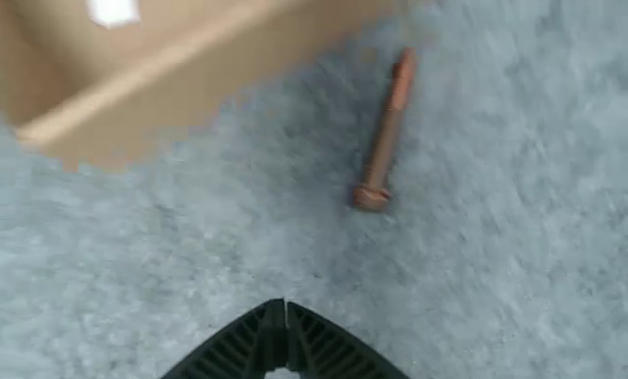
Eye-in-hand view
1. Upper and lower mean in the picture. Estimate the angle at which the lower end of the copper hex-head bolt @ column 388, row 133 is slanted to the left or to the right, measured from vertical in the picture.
To the left by 15 deg
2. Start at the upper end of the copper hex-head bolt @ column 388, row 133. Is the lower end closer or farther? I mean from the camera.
Closer
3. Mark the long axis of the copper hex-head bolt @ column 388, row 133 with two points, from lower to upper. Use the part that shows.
column 367, row 210 and column 412, row 48
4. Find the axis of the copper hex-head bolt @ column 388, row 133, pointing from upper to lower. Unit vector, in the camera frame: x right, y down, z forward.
[-0.27, 0.94, -0.21]
